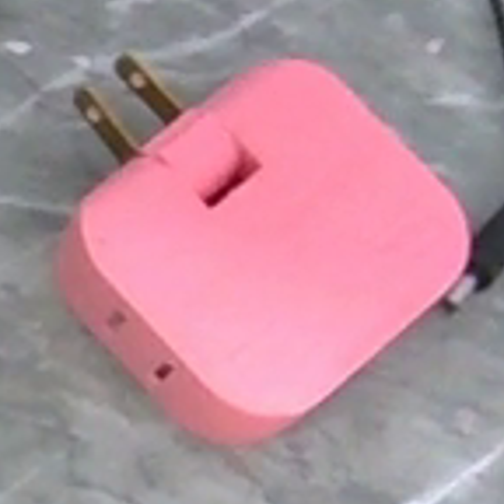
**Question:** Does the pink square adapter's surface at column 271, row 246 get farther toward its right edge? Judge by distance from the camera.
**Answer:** Yes

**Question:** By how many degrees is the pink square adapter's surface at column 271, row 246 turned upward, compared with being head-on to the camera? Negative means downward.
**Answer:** 29

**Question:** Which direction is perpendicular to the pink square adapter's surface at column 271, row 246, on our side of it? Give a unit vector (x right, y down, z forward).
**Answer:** (0.40, -0.44, -0.81)

